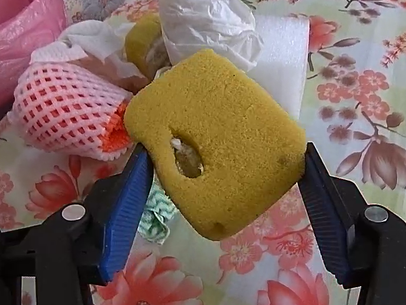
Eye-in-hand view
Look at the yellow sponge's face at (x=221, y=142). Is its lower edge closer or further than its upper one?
Closer.
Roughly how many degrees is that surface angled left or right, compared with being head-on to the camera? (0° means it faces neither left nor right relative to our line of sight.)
Left by 3°.
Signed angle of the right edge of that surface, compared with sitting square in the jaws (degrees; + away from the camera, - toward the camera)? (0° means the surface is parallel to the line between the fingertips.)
-3
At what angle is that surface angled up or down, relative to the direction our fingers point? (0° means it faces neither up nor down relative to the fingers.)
Up by 43°.
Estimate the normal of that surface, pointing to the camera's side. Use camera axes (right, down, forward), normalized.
(-0.10, -0.25, -0.96)
